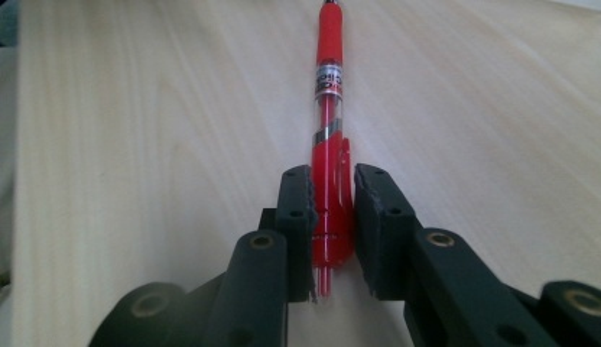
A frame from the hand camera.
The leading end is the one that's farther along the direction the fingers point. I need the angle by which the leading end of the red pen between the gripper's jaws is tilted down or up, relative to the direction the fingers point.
46 degrees up
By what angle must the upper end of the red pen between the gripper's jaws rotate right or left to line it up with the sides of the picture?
turn it 1 degree right
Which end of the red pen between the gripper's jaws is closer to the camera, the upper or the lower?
lower
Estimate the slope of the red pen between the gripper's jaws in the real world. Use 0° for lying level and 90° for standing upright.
1 degree
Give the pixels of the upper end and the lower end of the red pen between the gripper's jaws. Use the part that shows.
(328, 0) and (332, 297)
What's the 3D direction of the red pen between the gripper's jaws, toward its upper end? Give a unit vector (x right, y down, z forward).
x=0.03, y=-0.90, z=0.43
